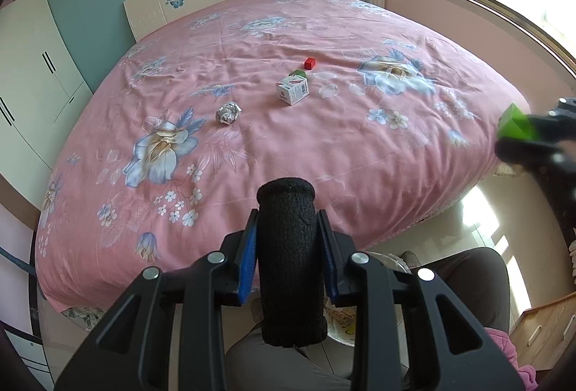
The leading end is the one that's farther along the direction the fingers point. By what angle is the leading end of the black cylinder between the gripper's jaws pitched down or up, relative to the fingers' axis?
up by 42 degrees
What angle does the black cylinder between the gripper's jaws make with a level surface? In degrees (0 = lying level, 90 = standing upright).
6 degrees
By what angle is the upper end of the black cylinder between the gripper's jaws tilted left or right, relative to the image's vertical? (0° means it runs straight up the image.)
left by 5 degrees
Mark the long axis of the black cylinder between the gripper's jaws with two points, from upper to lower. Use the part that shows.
(x=282, y=178) and (x=297, y=346)
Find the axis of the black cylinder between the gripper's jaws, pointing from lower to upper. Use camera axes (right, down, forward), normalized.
x=-0.08, y=-0.91, z=0.40
